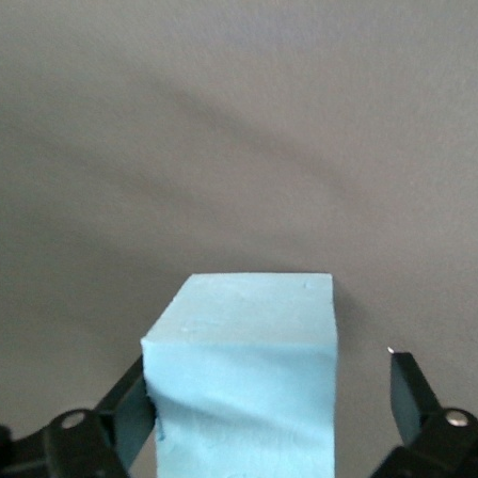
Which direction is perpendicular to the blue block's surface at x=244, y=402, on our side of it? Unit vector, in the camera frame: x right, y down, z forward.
[-0.15, 0.26, -0.95]
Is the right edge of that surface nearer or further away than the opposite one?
Nearer
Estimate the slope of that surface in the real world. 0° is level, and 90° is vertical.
1 deg
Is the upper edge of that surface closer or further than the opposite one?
Closer
